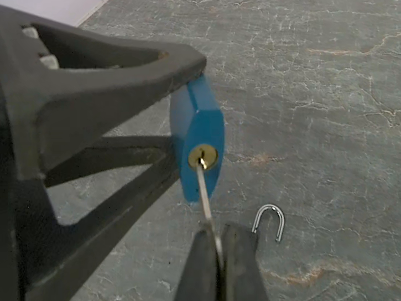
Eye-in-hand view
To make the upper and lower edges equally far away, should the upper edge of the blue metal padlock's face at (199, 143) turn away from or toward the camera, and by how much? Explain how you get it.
Normal (right, down, forward): x=0.17, y=0.53, z=-0.83
Result: Turn it 32 deg away from the camera
